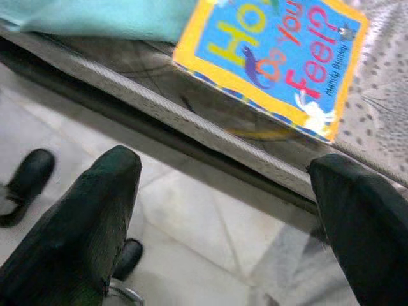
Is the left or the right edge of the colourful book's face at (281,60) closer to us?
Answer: the left edge
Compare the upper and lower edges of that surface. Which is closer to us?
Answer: the lower edge
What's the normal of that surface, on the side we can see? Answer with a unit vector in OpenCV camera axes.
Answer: x=0.20, y=-0.08, z=-0.98
